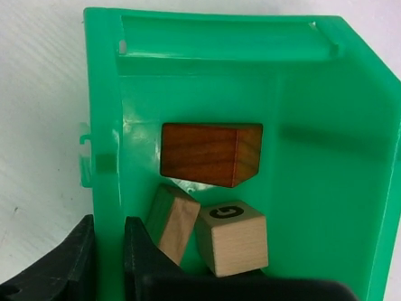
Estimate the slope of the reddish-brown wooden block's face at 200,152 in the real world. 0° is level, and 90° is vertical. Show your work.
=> Normal (right, down, forward): (-0.45, 0.14, -0.88)
Up: (0.33, 0.12, -0.94)
Result: 46°.
